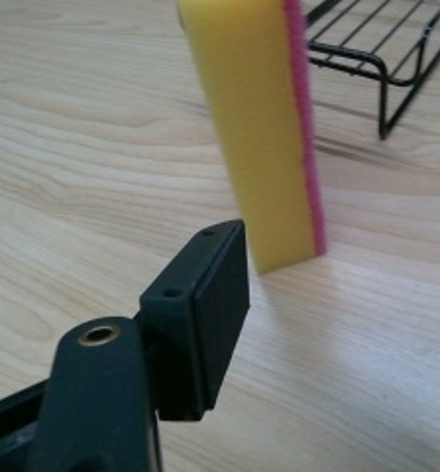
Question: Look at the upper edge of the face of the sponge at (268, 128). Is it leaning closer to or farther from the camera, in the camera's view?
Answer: closer

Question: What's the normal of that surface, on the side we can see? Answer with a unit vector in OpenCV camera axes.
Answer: (0.08, 0.73, -0.68)

